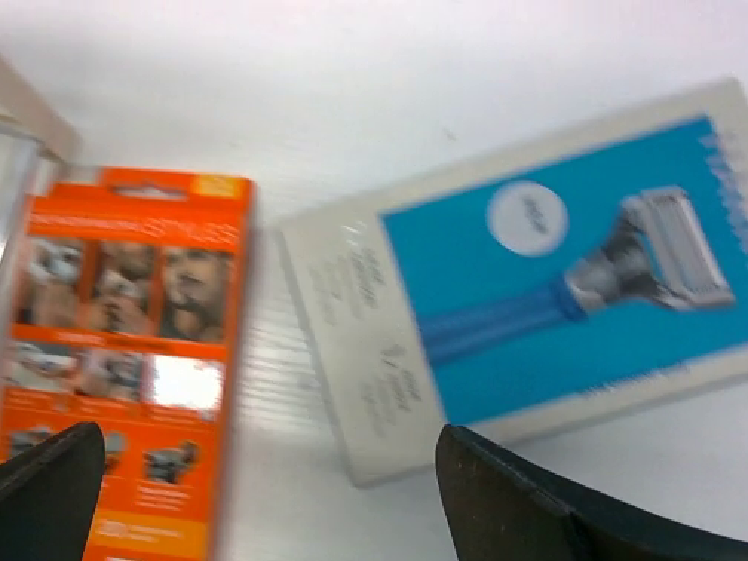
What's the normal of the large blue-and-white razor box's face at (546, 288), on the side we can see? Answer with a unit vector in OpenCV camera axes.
(0.07, -0.20, -0.98)
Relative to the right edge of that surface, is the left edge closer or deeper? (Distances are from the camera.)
Closer.
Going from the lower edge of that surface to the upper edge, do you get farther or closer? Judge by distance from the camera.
Farther.
